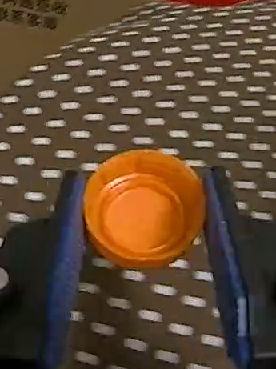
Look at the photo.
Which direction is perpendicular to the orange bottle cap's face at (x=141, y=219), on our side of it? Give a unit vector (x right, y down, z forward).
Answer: x=0.06, y=-0.33, z=-0.94
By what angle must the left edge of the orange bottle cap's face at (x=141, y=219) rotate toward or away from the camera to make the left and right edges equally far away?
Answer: Turn it 4 degrees away from the camera.
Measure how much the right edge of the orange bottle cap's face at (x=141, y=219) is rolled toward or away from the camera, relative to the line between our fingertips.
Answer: 3 degrees away from the camera.
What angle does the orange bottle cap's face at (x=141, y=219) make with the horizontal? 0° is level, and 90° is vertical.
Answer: 14 degrees.
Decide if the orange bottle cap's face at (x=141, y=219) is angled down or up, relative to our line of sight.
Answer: Up.
